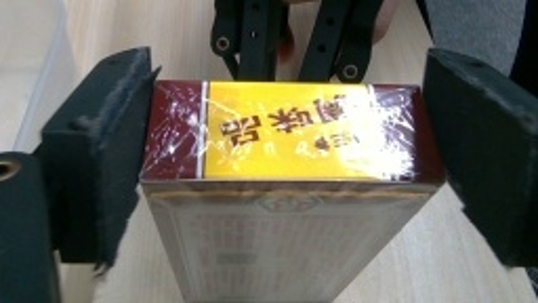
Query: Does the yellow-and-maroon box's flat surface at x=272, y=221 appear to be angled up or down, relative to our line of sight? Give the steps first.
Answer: Normal (right, down, forward): x=0.05, y=0.87, z=-0.48
Result: Down.
